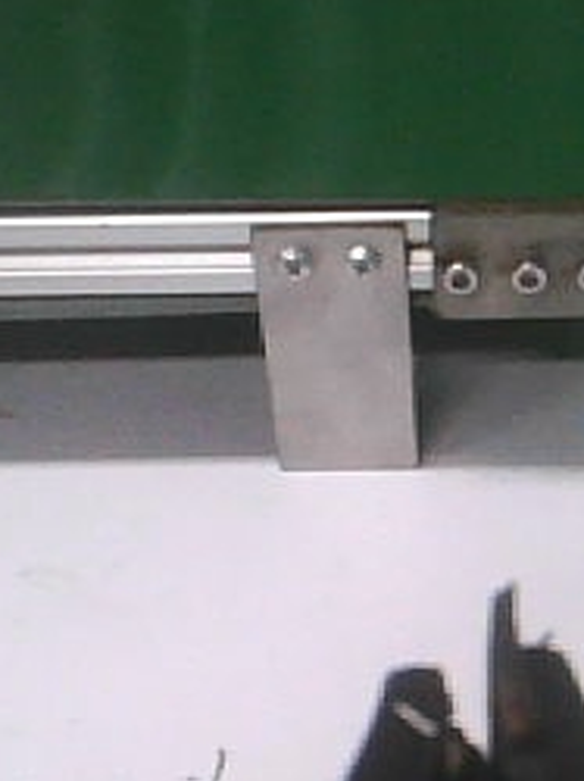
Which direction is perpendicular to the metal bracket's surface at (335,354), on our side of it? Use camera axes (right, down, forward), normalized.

[-0.09, 0.60, -0.80]

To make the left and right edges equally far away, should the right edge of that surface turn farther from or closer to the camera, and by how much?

Turn it farther from the camera by 5 degrees.

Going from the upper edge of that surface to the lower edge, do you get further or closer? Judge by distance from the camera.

Further.

